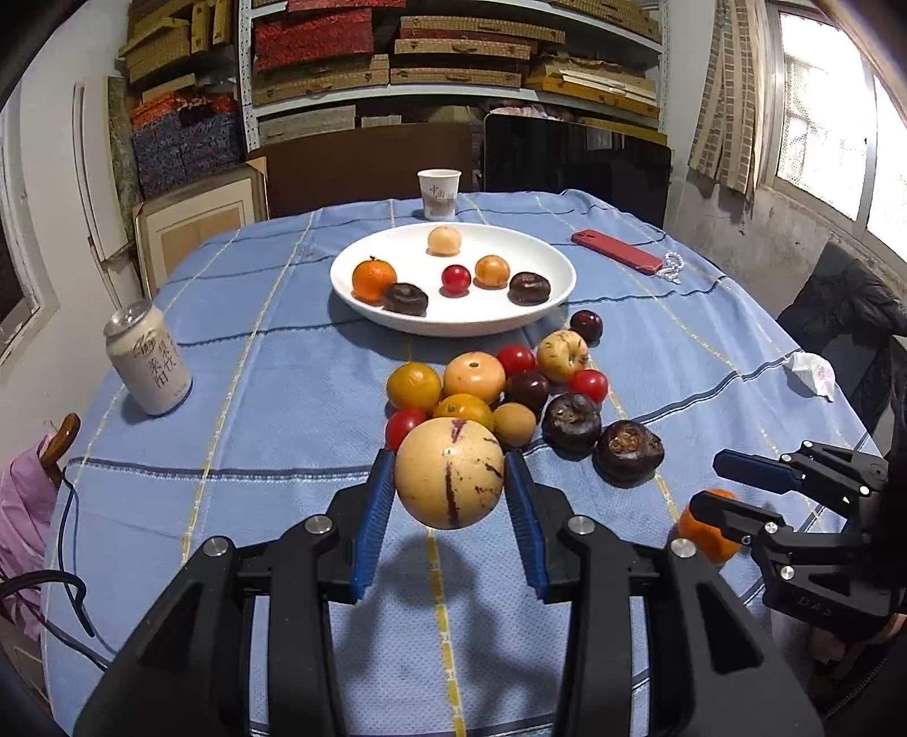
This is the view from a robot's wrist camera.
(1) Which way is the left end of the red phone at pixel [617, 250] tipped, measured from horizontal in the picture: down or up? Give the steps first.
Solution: Ends: left [573, 231]; right [660, 270]
Result: Up
